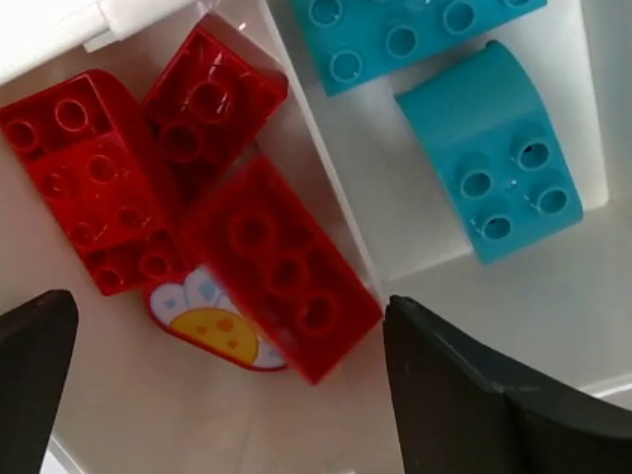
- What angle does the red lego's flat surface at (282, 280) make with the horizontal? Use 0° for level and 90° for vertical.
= 16°
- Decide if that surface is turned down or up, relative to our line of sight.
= down
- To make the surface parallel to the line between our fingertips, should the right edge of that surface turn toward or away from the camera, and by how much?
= turn it toward the camera by 7°
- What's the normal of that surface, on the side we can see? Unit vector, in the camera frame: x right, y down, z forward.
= x=0.23, y=0.27, z=-0.94
